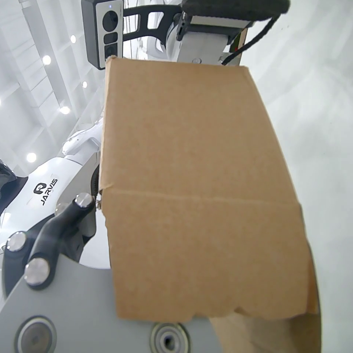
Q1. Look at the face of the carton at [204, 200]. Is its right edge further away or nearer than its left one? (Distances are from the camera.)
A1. Further away

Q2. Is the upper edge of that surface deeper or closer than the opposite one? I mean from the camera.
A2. Deeper

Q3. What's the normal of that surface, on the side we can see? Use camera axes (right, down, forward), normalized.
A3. [0.33, -0.34, -0.88]

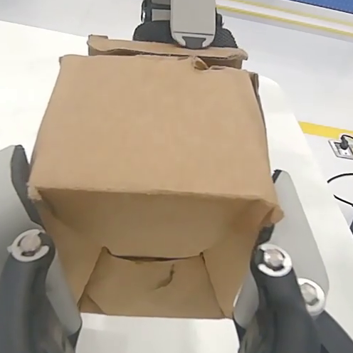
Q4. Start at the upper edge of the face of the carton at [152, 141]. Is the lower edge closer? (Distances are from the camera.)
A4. Yes

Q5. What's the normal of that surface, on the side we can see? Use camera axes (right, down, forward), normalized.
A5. [0.12, -0.61, -0.78]

